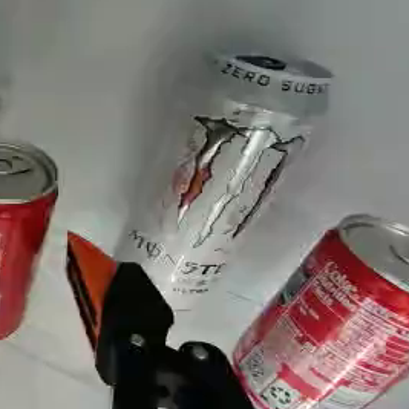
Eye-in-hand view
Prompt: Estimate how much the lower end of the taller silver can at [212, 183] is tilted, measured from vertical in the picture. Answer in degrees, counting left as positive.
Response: 30

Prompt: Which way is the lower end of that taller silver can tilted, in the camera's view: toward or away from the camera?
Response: away

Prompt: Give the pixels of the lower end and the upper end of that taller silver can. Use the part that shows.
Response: [149, 293] and [285, 55]

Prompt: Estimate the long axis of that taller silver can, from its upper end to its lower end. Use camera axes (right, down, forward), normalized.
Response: (-0.41, 0.79, 0.46)

